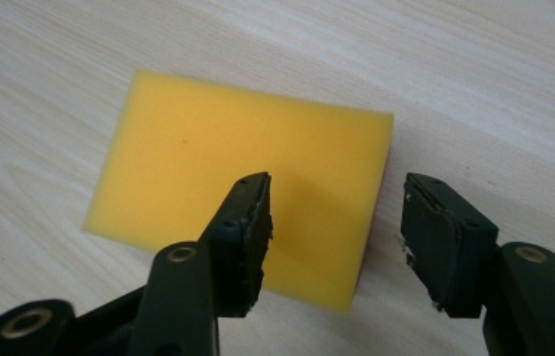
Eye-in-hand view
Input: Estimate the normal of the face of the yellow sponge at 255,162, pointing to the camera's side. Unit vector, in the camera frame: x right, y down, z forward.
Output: [-0.29, -0.12, -0.95]
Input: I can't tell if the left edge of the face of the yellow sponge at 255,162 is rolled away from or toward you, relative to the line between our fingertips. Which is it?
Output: away
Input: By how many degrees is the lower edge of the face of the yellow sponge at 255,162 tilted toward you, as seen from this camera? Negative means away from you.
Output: 10
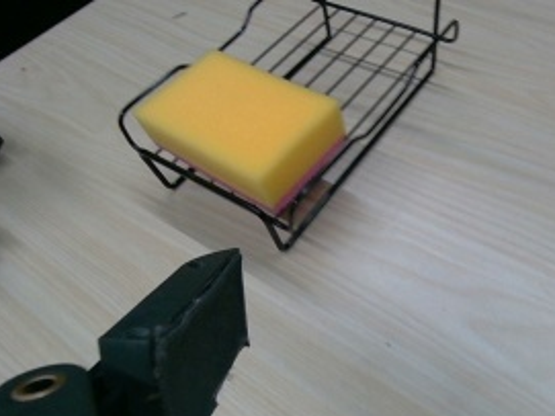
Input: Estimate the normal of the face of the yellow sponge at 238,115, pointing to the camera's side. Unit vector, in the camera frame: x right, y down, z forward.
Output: [-0.26, -0.55, -0.79]
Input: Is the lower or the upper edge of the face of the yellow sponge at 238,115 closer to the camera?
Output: lower
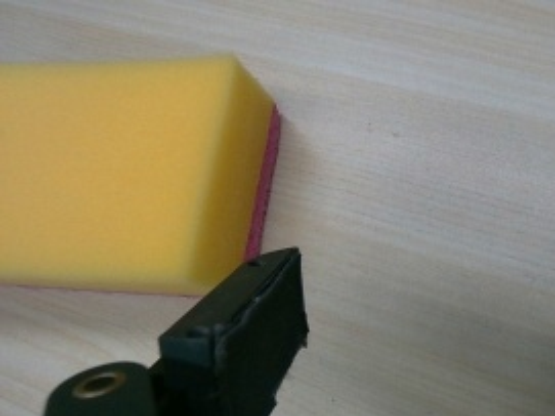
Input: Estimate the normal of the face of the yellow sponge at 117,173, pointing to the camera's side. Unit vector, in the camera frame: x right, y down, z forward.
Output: [-0.43, -0.31, -0.85]
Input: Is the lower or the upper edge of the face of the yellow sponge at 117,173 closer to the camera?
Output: lower
